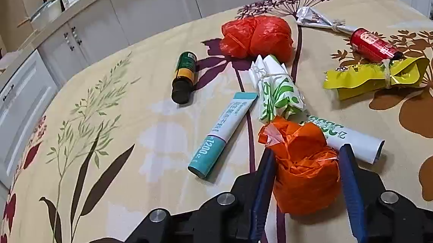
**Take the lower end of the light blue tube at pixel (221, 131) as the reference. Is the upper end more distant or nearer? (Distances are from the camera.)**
more distant

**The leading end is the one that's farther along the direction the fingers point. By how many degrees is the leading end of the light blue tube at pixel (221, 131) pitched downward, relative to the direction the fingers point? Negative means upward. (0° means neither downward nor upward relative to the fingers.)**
-22

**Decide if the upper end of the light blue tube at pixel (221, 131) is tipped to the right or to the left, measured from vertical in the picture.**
right

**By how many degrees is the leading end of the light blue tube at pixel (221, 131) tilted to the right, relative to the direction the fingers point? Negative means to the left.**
13

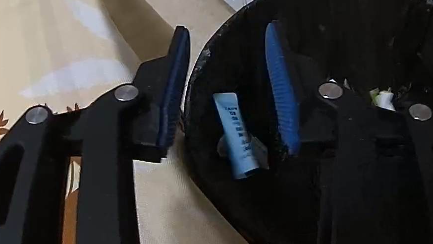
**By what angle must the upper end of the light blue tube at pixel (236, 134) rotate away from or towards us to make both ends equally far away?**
turn it towards us by 7°

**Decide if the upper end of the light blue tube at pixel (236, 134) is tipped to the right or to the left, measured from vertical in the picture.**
left

